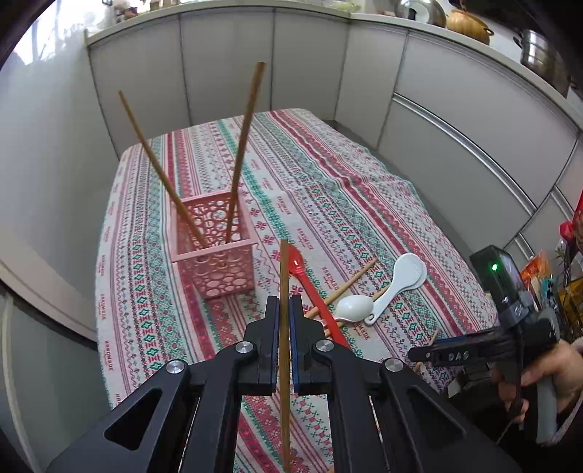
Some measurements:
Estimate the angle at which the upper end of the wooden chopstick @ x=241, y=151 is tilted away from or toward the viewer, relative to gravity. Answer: Away by 18°
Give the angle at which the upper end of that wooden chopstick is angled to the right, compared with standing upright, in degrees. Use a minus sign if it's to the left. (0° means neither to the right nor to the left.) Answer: 14
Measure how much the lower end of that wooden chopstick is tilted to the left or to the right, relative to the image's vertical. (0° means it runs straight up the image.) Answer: Left by 11°
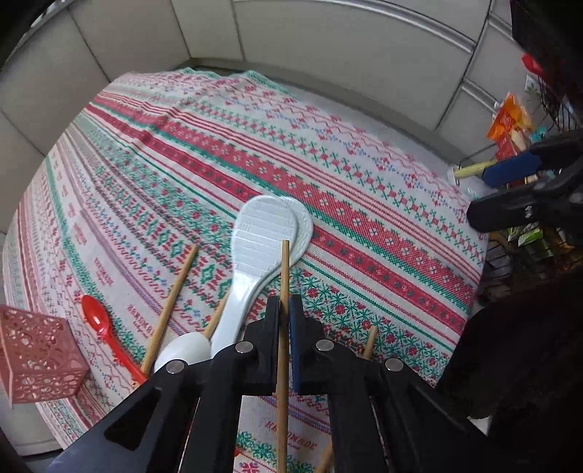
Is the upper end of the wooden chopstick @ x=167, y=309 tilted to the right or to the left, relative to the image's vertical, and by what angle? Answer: Right by 22°
